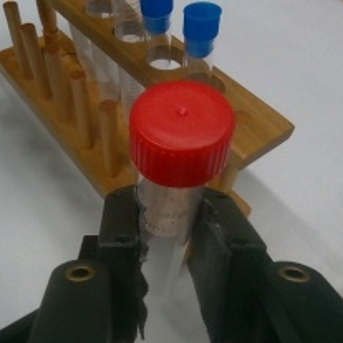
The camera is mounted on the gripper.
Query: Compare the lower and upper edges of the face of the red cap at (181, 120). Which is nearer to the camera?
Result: lower
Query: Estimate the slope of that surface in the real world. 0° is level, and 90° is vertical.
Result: 7 degrees
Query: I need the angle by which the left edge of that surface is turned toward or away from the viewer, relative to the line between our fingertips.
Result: 2 degrees away
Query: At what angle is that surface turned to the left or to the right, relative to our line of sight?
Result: 6 degrees right
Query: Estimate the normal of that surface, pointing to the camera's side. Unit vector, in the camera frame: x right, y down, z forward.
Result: x=0.07, y=-0.53, z=-0.85
